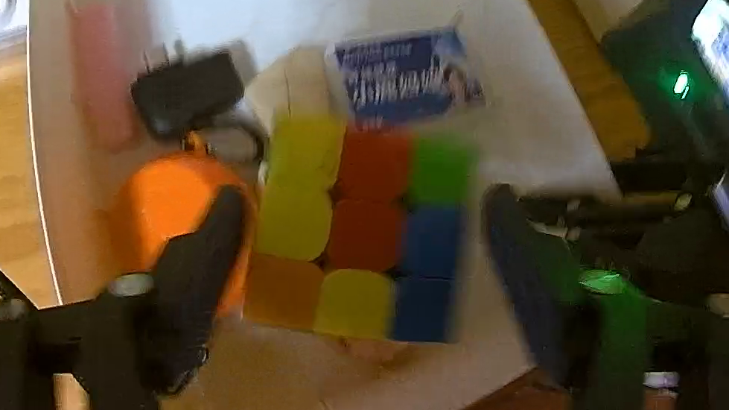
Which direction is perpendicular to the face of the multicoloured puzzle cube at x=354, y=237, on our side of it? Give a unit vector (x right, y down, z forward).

(0.09, -0.05, -0.99)

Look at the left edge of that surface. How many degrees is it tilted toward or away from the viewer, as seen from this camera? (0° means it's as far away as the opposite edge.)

4° toward the viewer

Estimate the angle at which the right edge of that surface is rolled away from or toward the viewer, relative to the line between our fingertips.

4° away from the viewer

